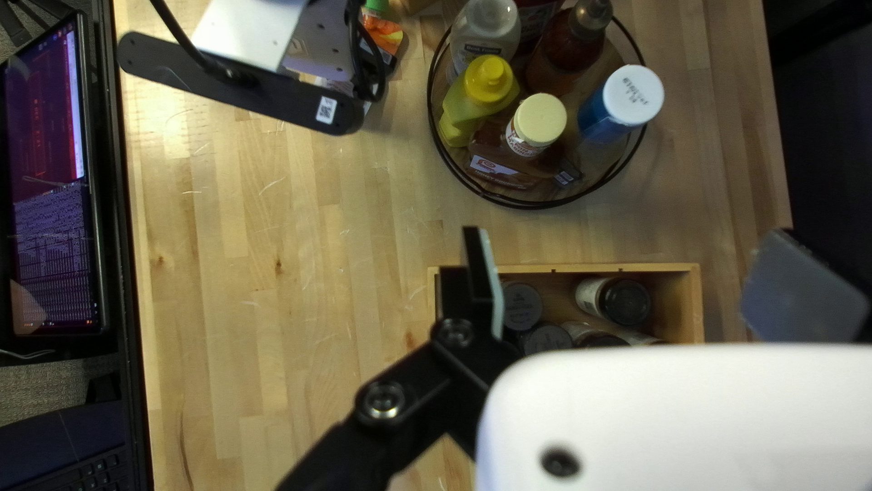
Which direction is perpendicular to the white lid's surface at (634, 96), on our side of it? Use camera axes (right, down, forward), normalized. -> x=0.01, y=-0.05, z=-1.00
